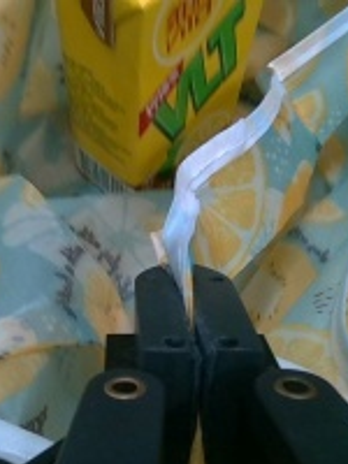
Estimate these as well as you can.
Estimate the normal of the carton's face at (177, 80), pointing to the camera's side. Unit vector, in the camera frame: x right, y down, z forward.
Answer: [0.75, 0.59, -0.31]
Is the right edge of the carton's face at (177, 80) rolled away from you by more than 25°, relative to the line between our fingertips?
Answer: Yes
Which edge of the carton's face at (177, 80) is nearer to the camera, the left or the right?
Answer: The left edge
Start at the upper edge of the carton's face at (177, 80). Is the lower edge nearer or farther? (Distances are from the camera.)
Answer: Farther
